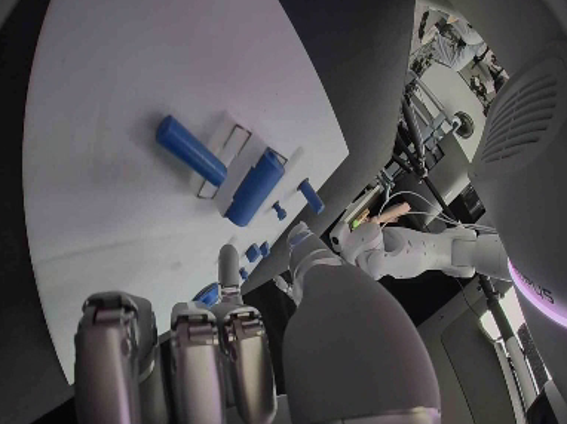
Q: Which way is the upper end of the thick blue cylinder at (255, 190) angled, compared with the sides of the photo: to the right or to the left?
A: Right.
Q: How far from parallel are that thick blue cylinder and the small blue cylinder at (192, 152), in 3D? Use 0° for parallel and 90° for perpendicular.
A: 76 deg.
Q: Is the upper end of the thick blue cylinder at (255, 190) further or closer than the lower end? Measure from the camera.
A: Closer.
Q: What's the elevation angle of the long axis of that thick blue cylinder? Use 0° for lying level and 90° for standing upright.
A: 1 deg.
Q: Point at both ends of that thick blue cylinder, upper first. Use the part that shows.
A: (278, 158) and (233, 222)
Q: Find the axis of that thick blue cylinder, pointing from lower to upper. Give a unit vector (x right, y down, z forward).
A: x=0.67, y=-0.68, z=-0.30
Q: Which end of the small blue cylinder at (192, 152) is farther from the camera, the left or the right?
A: Right.
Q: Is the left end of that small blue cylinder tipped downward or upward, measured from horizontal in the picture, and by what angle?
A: Up by 38 deg.
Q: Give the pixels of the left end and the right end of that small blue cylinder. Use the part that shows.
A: (158, 126) and (225, 178)
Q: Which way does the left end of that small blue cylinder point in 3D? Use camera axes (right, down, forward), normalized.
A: x=-0.33, y=-0.30, z=-0.90
